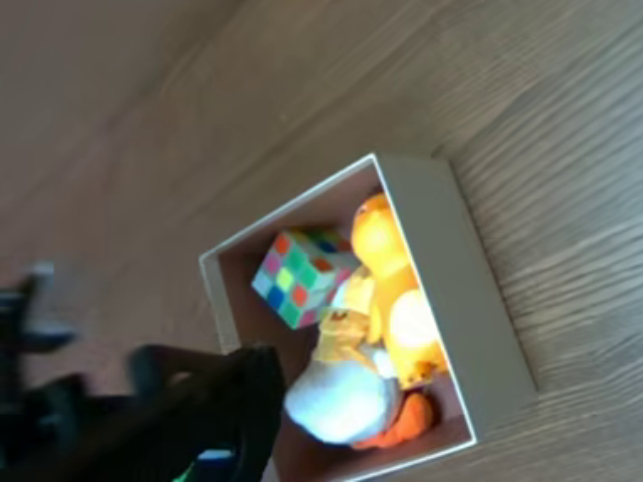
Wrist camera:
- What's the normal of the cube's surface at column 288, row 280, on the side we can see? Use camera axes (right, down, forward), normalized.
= [-0.69, 0.06, -0.72]
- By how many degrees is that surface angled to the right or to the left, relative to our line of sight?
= to the left by 47 deg
